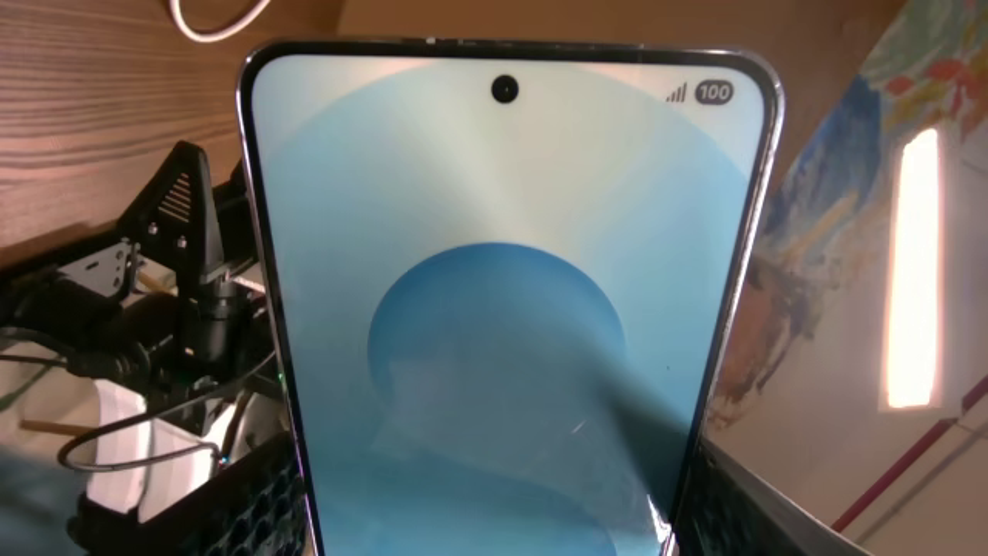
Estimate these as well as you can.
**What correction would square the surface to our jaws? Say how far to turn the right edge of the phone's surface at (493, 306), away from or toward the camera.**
Turn it 1 degree away from the camera.

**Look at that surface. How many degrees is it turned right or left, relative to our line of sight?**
2 degrees left.

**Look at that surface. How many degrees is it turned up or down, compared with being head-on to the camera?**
25 degrees down.

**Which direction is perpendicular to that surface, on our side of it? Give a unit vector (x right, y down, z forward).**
[-0.03, 0.38, -0.93]

